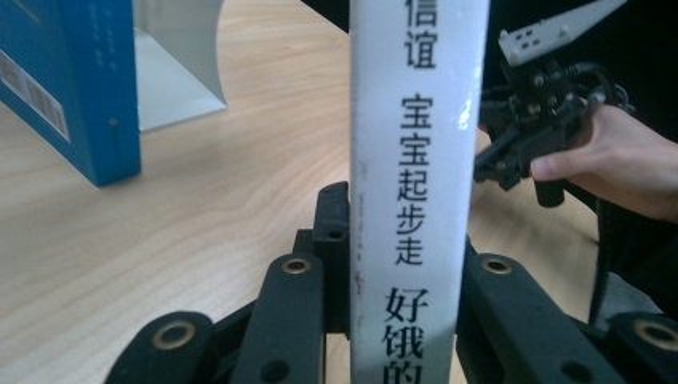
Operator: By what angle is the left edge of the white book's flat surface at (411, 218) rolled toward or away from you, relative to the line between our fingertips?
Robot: Away by 3°
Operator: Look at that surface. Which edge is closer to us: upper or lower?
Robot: Upper
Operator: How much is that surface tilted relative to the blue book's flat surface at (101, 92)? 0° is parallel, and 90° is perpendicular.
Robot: 65°
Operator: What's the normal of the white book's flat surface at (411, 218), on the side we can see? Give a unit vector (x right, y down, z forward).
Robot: [-0.05, 0.27, -0.96]
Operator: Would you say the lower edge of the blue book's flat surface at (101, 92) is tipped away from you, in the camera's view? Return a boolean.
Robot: True
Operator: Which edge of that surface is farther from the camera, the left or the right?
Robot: Right
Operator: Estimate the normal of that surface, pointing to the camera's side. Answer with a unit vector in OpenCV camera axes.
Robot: [0.68, 0.67, -0.29]
